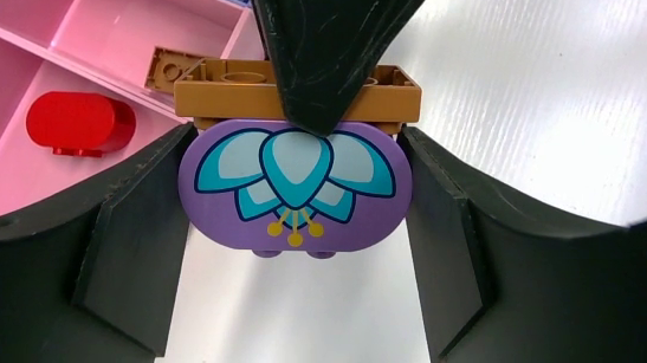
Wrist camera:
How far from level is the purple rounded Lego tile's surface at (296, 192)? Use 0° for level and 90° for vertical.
26 degrees
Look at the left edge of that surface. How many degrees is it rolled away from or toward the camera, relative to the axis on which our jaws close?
1 degree toward the camera
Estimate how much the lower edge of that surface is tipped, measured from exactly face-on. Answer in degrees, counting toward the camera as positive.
-26
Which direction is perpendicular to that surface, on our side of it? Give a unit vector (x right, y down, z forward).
(0.03, 0.42, -0.91)
